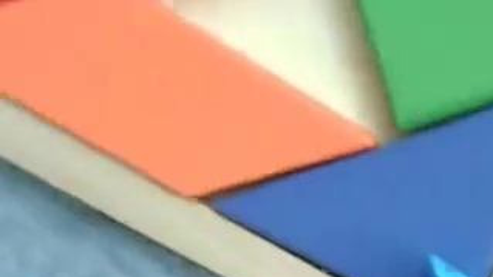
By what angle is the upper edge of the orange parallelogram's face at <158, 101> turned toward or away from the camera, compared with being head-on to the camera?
4° away from the camera
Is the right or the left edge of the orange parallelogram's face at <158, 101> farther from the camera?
the left edge
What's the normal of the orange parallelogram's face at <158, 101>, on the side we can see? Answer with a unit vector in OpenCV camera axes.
[-0.34, -0.03, -0.94]
